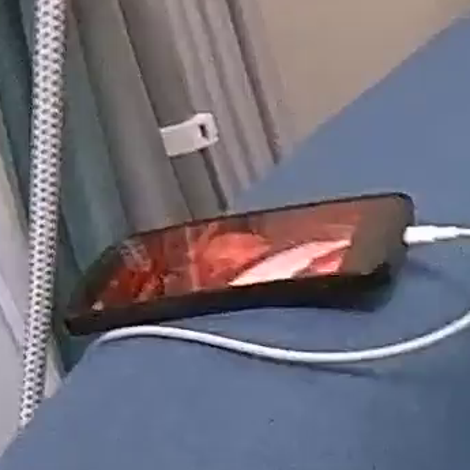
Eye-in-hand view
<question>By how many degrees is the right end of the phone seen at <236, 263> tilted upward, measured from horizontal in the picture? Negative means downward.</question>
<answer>9</answer>
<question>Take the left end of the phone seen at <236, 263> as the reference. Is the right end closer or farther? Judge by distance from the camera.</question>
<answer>Closer.</answer>
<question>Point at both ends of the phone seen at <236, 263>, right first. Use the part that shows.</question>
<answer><414, 239> and <62, 296></answer>
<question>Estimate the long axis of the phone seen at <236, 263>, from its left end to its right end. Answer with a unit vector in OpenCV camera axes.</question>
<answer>[0.93, -0.11, -0.34]</answer>
